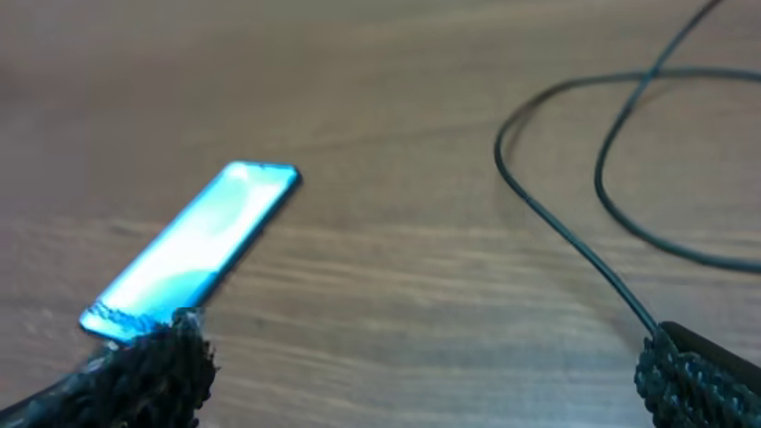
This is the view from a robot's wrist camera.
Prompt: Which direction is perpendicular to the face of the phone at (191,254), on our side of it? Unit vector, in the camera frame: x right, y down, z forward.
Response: (-0.31, -0.68, -0.66)

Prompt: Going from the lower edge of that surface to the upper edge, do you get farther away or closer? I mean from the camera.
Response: Farther away

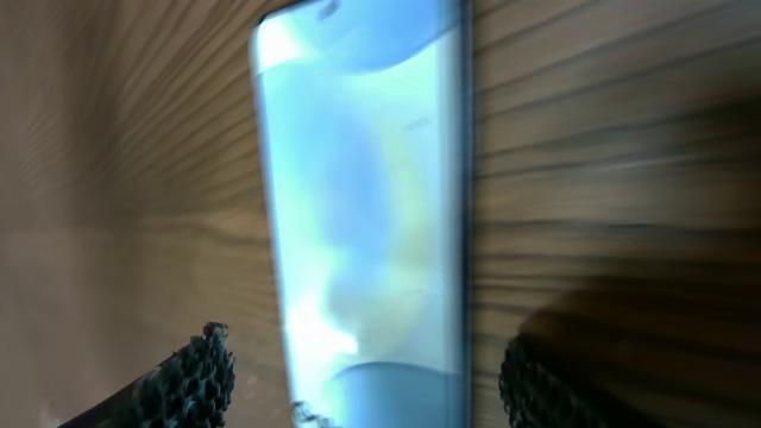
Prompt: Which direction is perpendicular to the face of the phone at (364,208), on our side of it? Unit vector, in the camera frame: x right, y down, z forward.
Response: (-0.60, 0.20, -0.78)

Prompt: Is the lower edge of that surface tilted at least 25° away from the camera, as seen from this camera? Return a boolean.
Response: False

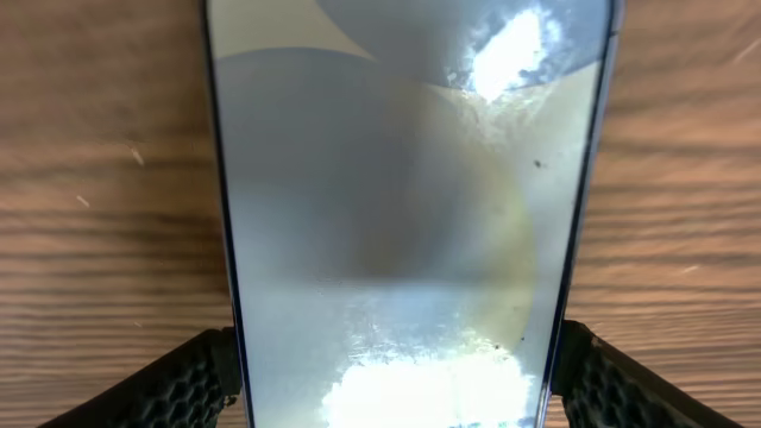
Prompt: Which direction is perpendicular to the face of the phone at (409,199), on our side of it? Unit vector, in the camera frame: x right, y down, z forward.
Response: (0.00, 0.38, -0.93)

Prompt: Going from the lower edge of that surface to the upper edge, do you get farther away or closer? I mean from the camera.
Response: Closer

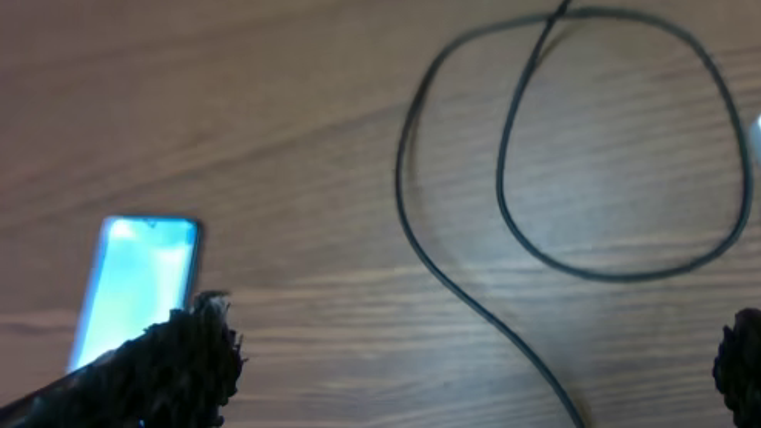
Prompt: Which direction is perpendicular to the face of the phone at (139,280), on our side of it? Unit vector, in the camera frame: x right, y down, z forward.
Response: (-0.37, -0.15, -0.92)

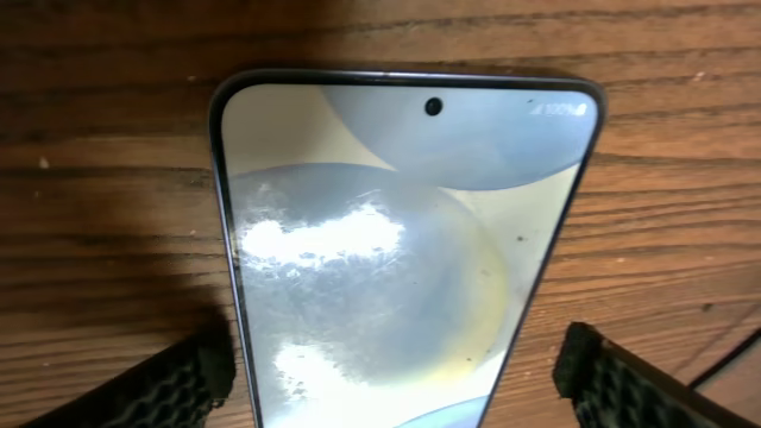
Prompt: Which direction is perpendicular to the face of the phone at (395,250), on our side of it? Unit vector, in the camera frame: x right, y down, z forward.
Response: (0.23, 0.53, -0.82)

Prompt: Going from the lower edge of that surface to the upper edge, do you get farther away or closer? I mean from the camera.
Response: Closer

